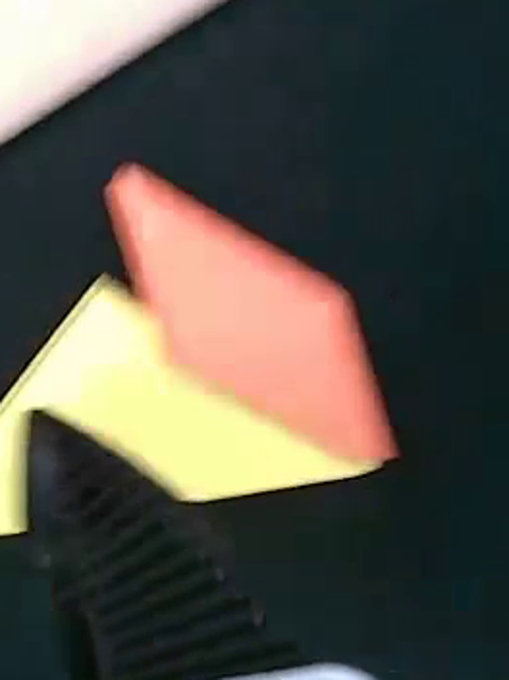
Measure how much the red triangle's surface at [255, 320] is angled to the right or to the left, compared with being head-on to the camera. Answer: 19 deg right
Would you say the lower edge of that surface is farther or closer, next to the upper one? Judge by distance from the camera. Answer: farther
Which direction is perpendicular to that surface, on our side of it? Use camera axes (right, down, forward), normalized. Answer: [0.31, 0.35, -0.88]
